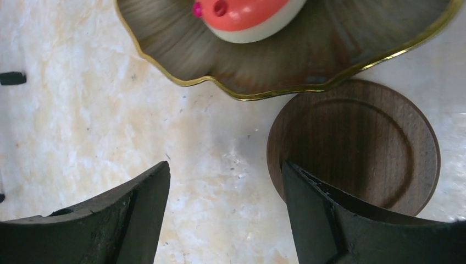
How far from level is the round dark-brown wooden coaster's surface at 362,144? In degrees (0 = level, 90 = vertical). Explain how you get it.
Normal (right, down, forward): [-0.51, 0.06, -0.86]
Up: [-0.50, 0.08, -0.86]
Result: 1 deg
